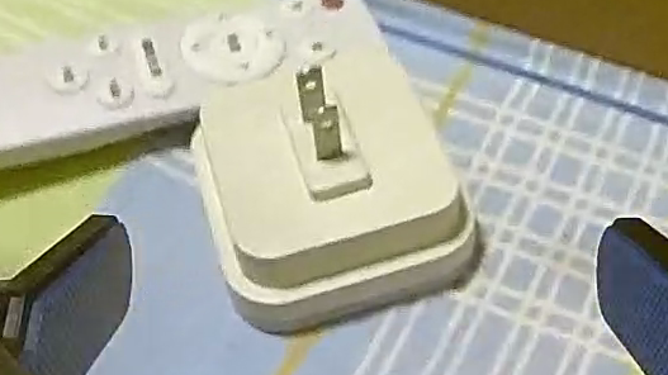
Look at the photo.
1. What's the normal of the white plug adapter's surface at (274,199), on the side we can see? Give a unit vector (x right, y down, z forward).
[-0.05, -0.56, -0.83]
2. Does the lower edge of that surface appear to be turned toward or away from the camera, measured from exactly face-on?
toward
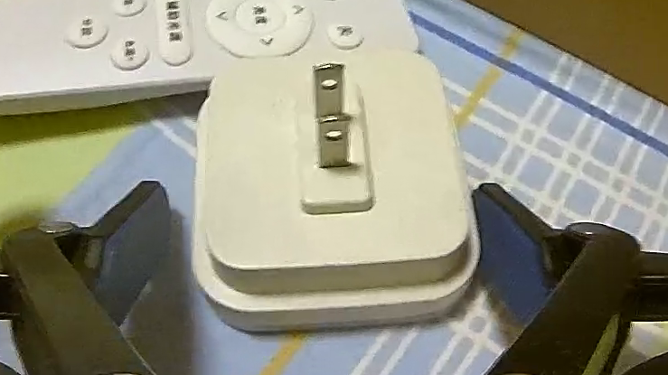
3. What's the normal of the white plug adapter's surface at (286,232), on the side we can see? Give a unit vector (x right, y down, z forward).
[0.04, -0.44, -0.90]
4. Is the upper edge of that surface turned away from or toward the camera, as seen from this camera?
away
